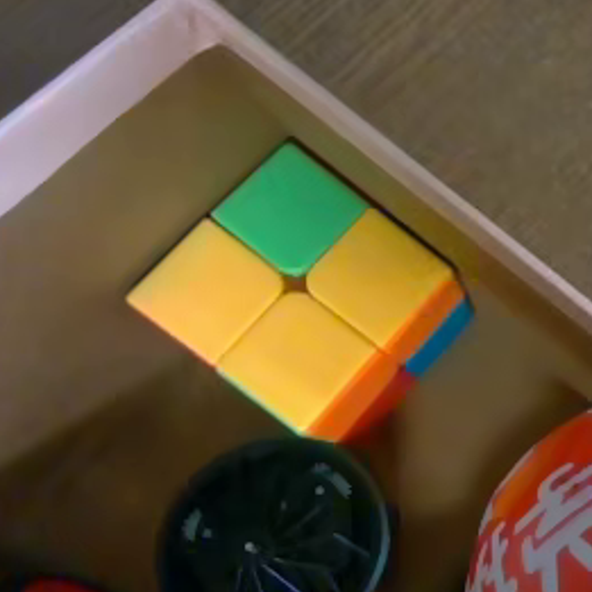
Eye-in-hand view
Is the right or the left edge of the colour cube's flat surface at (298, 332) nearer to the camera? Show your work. Normal (right, down, forward): x=-0.30, y=-0.21, z=-0.93
Result: right
